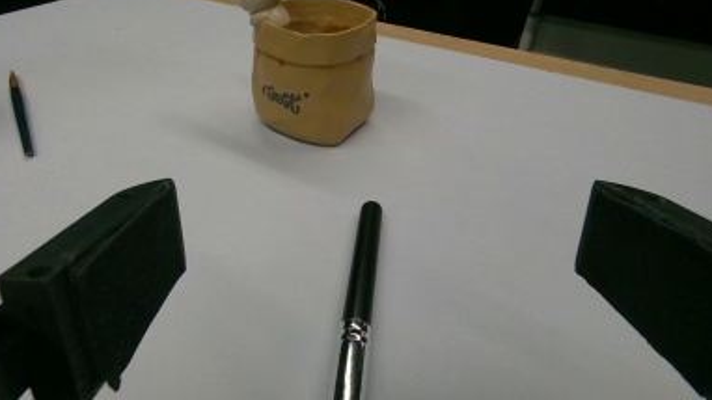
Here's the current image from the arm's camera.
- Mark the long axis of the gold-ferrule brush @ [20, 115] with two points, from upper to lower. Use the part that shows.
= [11, 71] and [29, 157]
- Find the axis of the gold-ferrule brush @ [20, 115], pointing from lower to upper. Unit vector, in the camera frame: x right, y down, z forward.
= x=-0.60, y=-0.57, z=0.56
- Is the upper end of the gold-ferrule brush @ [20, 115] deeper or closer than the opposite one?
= Deeper.
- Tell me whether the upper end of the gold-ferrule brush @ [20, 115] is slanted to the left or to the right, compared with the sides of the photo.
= Left.
